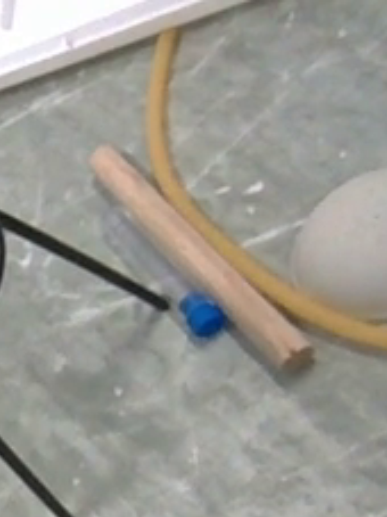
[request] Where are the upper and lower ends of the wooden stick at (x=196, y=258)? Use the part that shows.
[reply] (x=92, y=153) and (x=304, y=368)
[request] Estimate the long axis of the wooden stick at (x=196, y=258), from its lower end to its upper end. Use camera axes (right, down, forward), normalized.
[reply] x=-0.56, y=-0.60, z=0.57
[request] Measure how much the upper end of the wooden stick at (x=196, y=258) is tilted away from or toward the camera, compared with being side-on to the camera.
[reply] 35 degrees away from the camera.
